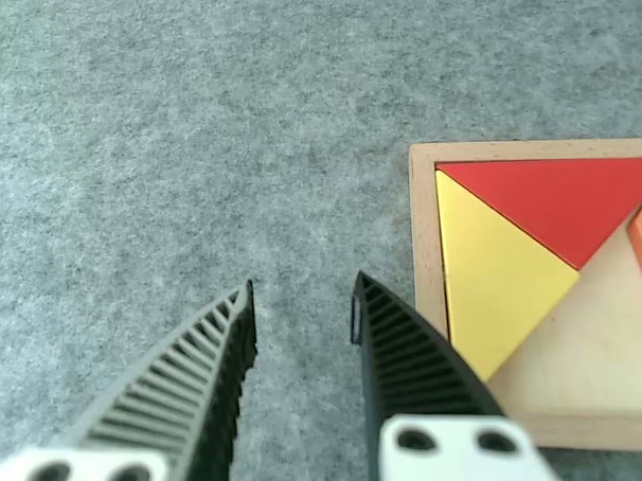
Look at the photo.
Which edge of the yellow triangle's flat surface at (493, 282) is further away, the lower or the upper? The upper edge.
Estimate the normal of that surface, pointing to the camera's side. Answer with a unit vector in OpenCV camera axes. [-0.11, -0.39, -0.91]
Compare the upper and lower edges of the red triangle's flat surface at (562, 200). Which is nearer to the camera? The lower edge.
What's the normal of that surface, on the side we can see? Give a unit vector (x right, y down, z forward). [-0.08, -0.40, -0.91]
